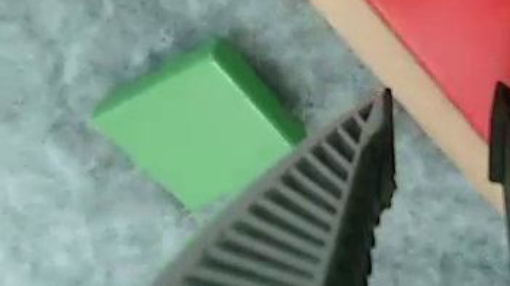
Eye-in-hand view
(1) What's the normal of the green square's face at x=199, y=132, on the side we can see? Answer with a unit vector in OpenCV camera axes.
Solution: [-0.26, 0.64, -0.73]
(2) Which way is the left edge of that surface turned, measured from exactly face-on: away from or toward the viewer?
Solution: Away.
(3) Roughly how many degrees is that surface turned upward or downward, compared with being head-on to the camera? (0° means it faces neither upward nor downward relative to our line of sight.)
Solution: 41° down.
